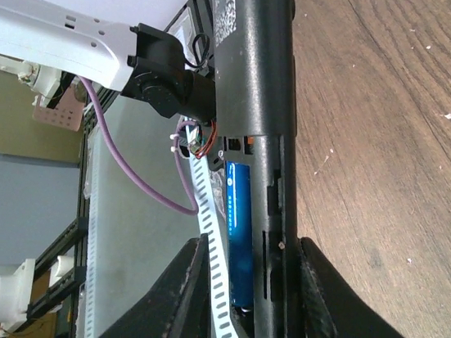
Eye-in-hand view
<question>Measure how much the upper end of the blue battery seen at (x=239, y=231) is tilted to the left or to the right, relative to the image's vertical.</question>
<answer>left by 2°</answer>
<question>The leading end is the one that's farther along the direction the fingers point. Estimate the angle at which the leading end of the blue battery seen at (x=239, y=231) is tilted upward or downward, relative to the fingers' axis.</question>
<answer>up by 62°</answer>
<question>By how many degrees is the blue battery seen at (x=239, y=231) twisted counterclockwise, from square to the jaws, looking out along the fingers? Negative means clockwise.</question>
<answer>3</answer>
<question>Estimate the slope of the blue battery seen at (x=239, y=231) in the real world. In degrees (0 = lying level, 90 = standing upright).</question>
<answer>14°</answer>
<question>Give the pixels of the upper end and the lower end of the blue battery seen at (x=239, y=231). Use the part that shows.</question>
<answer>(x=236, y=162) and (x=242, y=307)</answer>
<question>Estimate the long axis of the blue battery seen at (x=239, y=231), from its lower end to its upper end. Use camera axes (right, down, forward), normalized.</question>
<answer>(-0.04, -1.00, -0.02)</answer>
